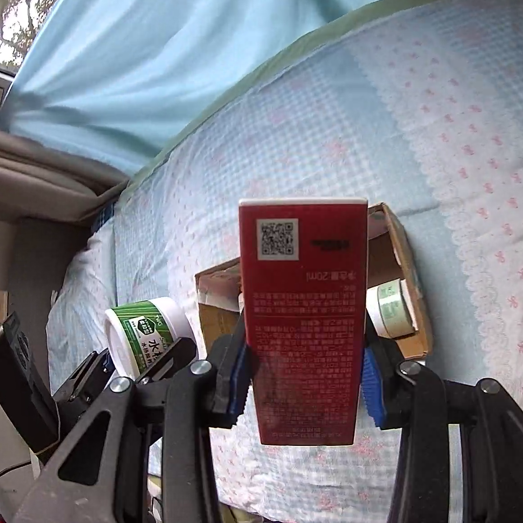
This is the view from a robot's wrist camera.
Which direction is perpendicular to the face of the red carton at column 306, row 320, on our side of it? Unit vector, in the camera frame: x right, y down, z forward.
x=-0.17, y=0.23, z=-0.96
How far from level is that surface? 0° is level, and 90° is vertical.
34°
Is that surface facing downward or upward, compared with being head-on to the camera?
down
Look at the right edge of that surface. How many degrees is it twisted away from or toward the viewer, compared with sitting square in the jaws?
2° toward
